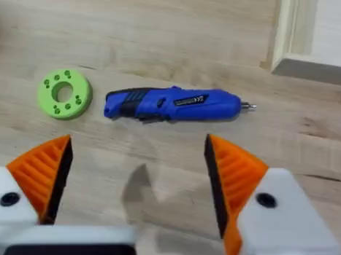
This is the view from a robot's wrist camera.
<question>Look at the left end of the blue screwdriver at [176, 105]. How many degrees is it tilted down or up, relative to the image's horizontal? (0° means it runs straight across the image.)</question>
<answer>up by 2°</answer>
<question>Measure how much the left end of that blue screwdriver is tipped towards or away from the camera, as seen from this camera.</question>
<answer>0°</answer>
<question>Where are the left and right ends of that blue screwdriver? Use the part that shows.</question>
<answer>[104, 103] and [255, 107]</answer>
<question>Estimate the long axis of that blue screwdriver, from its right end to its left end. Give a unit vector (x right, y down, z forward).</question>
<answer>(-1.00, -0.04, 0.03)</answer>
